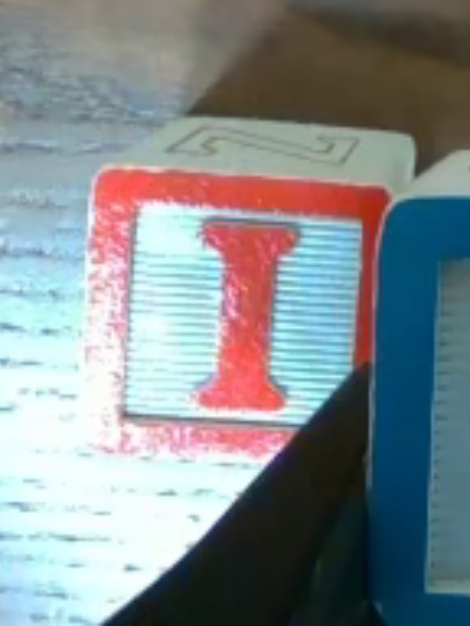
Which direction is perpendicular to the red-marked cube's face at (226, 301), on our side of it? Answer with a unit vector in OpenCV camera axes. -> (-0.25, 0.34, -0.91)
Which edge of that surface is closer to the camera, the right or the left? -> Right.
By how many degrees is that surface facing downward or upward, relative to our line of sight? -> Down by 20 deg.
